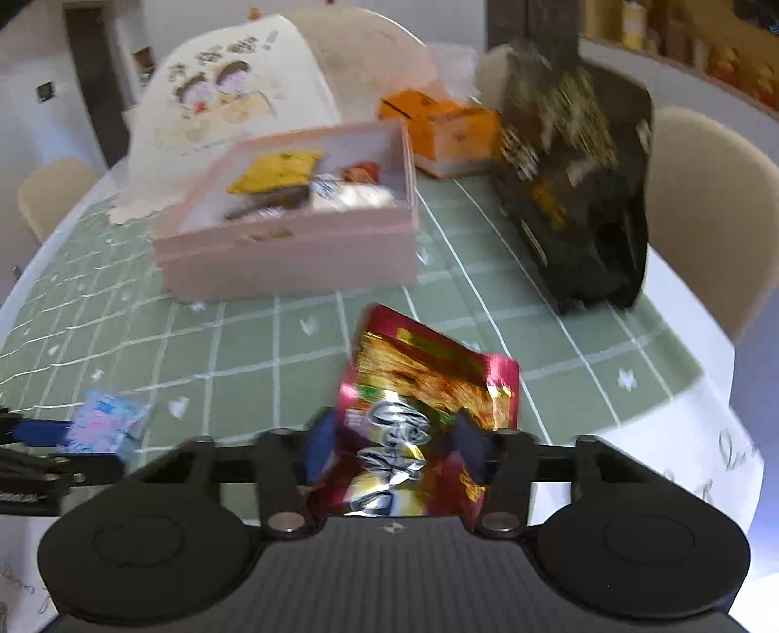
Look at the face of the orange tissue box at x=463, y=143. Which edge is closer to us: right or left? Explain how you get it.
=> Normal (right, down, forward): x=0.35, y=0.61, z=-0.71
Result: Left.
